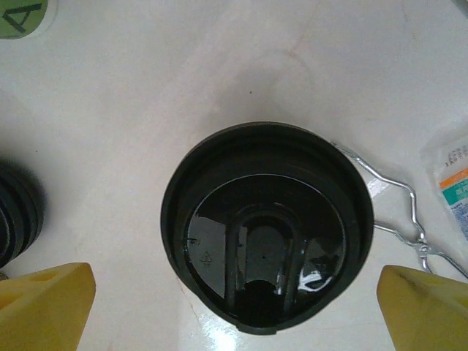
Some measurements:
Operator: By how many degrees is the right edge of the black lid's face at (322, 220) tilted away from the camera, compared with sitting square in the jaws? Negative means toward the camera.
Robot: -1
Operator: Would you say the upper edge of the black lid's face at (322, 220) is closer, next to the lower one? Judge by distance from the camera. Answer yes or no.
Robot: yes
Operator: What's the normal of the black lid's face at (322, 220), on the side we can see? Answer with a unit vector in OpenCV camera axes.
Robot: x=-0.02, y=0.30, z=-0.95
